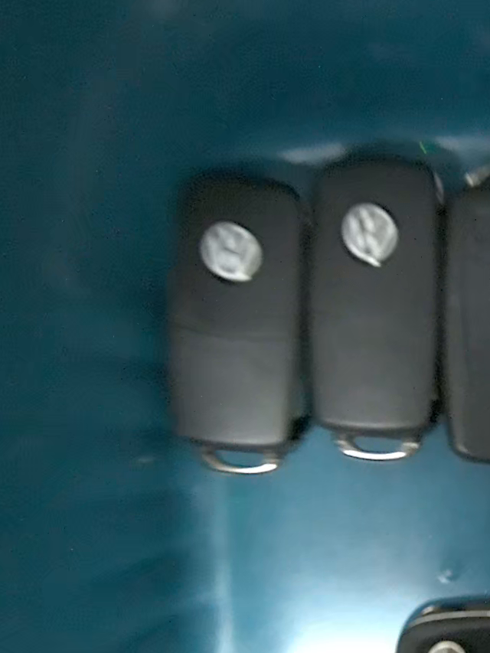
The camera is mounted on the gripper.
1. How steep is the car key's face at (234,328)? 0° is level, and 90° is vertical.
3°.
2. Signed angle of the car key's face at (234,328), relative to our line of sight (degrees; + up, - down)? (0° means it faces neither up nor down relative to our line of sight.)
4
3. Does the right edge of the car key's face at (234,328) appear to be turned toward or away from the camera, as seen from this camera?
Toward.
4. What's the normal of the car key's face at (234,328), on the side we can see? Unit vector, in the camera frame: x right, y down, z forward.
(-0.44, -0.07, -0.90)
